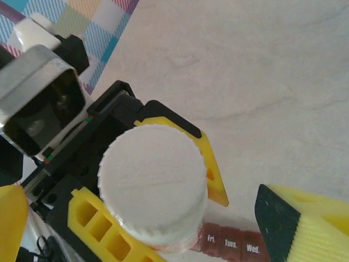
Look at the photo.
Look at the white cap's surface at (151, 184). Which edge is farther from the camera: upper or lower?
Upper.

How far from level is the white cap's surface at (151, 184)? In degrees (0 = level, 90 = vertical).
37°.

